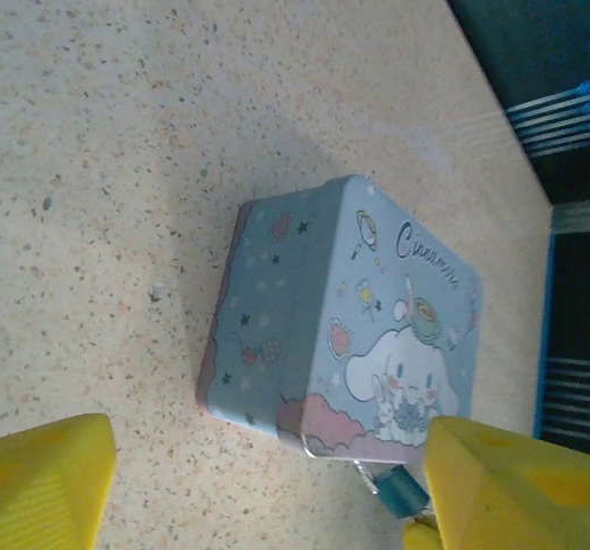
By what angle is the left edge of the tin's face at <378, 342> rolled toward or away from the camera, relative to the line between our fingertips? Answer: Toward by 45 degrees
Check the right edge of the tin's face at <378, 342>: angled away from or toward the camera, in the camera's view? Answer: Away
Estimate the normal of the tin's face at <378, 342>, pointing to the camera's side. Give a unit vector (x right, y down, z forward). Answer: x=0.74, y=-0.02, z=-0.67
